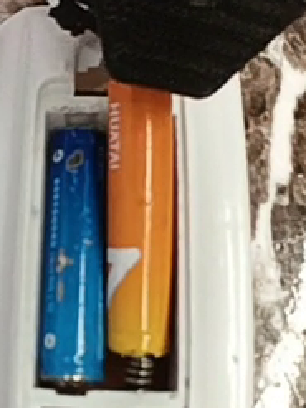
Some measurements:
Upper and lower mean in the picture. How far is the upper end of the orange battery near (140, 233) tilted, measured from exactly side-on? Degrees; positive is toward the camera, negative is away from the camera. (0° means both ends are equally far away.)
-3
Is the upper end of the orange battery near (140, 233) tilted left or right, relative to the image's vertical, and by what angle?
1 degree left
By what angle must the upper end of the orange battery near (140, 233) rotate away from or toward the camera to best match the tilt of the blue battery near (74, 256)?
turn it 14 degrees away from the camera
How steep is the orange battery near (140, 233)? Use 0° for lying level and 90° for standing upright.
14 degrees
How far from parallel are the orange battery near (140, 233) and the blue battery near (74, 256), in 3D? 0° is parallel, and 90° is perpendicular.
14 degrees
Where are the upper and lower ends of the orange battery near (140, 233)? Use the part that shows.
(137, 81) and (141, 385)
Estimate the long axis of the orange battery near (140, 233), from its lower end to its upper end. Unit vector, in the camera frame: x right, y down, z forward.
(-0.01, -0.99, 0.10)
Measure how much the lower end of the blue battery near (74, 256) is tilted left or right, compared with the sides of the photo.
1 degree left
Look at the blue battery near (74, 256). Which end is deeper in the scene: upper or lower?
the upper end
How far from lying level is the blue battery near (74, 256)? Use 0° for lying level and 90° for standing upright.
0 degrees
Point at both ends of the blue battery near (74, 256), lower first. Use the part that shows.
(72, 383) and (76, 129)
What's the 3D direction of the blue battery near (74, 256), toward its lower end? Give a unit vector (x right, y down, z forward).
(0.02, 0.94, -0.35)
